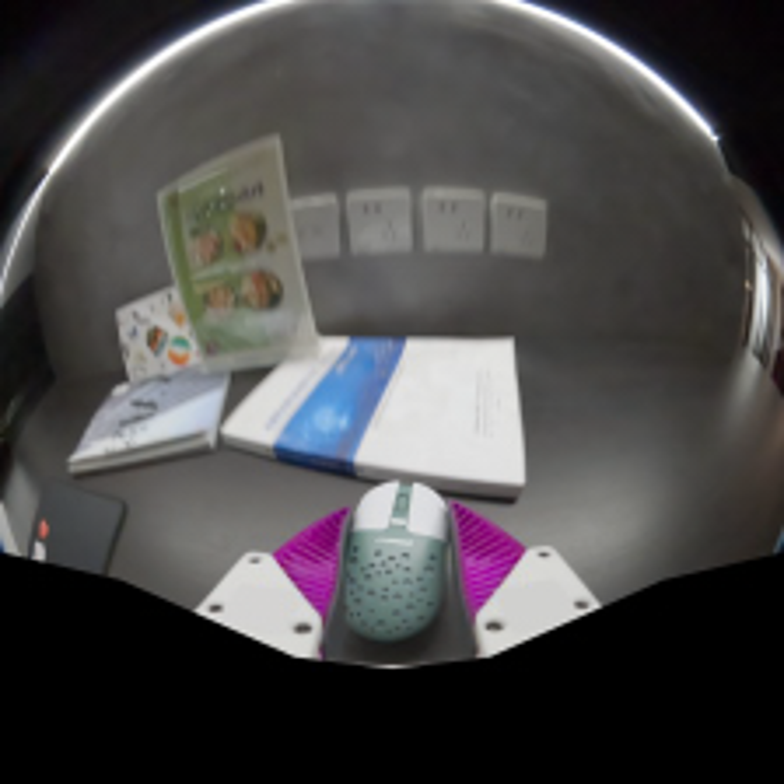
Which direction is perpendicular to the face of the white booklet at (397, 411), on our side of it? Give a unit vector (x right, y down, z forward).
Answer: (-0.06, -0.80, -0.60)
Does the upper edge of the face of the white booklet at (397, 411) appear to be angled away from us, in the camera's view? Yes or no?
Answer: Yes
